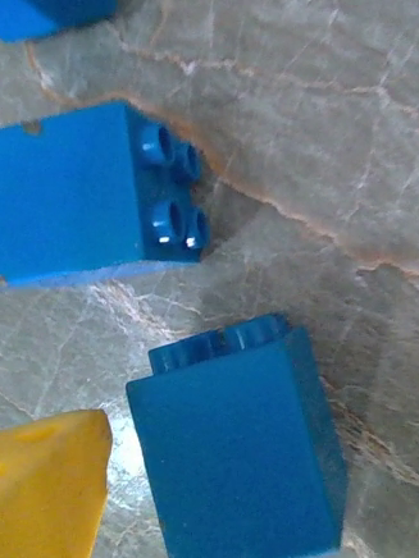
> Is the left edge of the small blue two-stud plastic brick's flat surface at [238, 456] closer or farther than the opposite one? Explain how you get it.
Normal (right, down, forward): x=-0.29, y=-0.04, z=-0.96
Result: farther
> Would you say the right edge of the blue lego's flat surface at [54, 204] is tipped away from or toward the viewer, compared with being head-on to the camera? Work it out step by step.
Normal (right, down, forward): x=-0.32, y=0.03, z=-0.95
Result: toward
